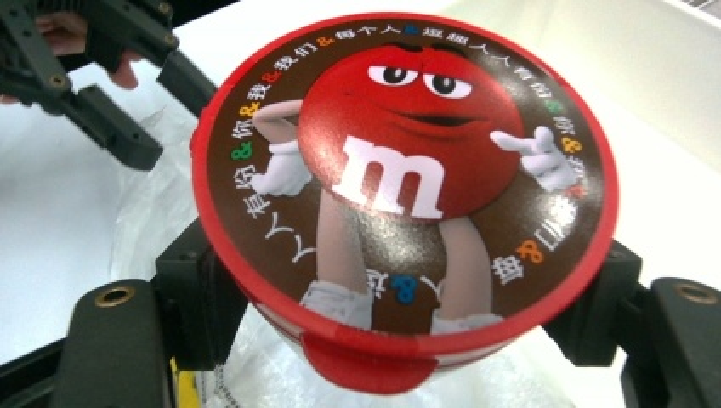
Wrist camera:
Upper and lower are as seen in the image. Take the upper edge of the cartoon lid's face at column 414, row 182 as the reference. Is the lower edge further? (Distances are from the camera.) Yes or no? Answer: No.
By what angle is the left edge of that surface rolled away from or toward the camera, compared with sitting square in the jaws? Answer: 1° toward the camera.
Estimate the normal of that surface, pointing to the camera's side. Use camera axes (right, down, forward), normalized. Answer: x=0.03, y=-0.49, z=-0.87
